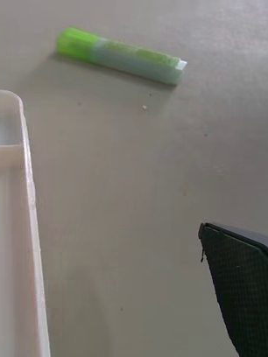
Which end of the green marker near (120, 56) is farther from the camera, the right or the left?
The left end.
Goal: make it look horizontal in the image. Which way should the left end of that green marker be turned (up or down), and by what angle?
Turn it down by 15 degrees.
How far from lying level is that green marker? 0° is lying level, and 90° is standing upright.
2 degrees.
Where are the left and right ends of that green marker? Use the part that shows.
(57, 39) and (183, 73)
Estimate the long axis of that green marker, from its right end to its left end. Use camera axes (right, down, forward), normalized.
x=-0.93, y=-0.35, z=0.11
